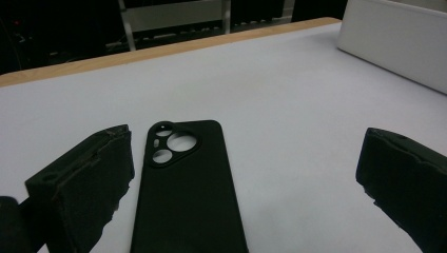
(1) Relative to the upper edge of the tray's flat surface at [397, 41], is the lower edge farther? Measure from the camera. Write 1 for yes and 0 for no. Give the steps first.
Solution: Normal (right, down, forward): (-0.86, 0.36, -0.36)
Result: 1
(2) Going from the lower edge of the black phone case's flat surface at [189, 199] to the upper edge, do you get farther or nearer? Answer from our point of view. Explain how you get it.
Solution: Normal (right, down, forward): (0.02, -0.76, -0.65)
Result: farther
